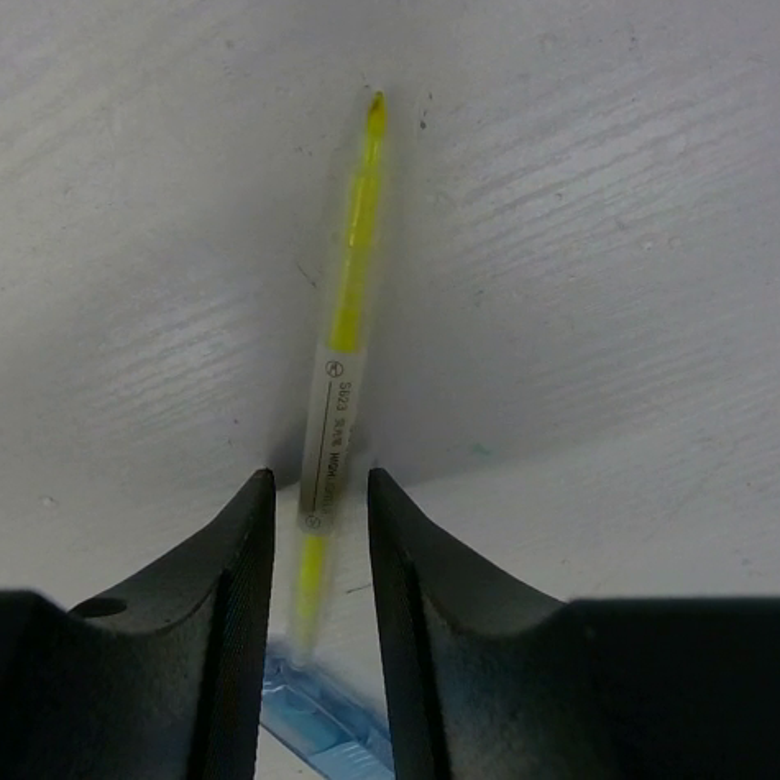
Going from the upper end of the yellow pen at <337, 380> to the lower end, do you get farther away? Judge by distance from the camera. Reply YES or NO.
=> YES
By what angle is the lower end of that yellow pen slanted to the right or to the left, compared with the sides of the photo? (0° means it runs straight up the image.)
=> left by 8°
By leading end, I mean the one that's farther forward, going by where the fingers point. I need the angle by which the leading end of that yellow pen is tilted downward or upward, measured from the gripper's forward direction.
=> up by 71°
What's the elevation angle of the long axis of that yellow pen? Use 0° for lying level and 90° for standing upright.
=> 0°
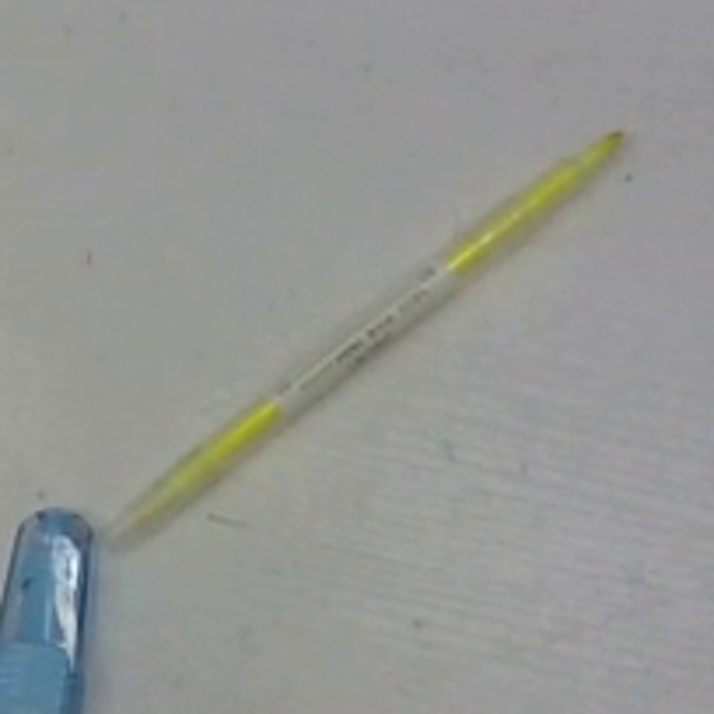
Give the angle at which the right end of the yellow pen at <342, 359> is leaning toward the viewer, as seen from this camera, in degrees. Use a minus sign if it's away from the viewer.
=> -6
